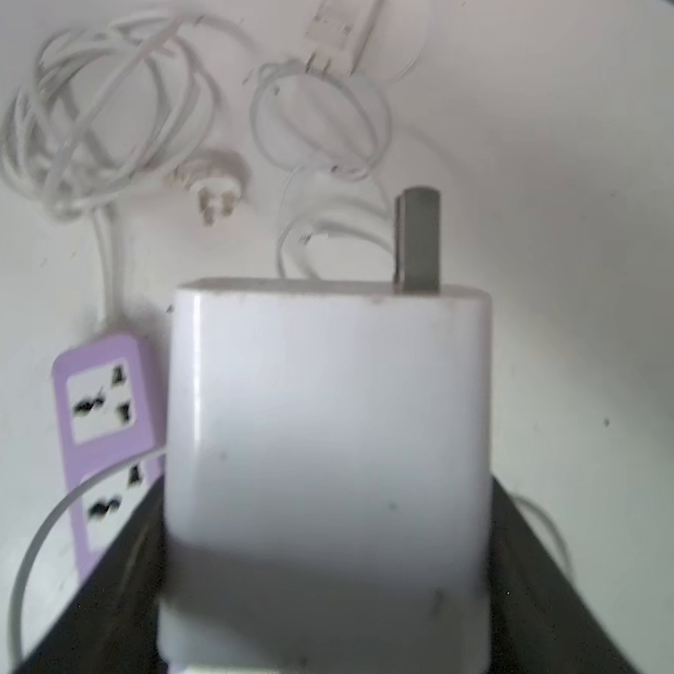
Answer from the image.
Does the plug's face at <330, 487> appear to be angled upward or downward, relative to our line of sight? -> down
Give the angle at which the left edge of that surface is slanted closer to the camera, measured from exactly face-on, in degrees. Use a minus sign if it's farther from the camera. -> -1
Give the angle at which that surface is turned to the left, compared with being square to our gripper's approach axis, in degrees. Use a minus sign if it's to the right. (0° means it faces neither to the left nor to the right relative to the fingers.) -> 2
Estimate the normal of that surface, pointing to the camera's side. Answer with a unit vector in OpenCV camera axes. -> x=0.00, y=0.14, z=-0.99
